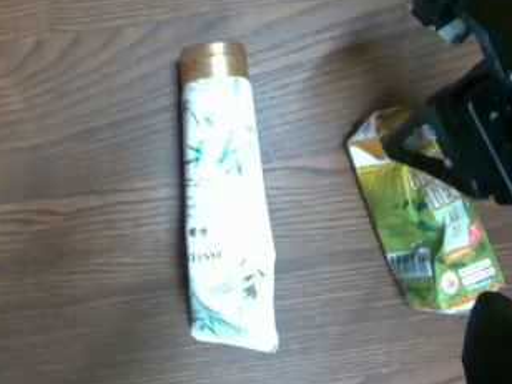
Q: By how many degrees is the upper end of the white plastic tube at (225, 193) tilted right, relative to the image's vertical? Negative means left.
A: -5
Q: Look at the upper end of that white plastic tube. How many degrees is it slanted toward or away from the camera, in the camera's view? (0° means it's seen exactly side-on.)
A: away by 2°
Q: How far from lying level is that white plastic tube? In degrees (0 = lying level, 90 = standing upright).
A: 2°
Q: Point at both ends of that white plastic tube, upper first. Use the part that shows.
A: (212, 43) and (239, 353)
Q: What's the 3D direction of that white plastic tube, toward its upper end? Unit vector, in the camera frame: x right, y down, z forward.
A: [-0.09, -1.00, 0.03]
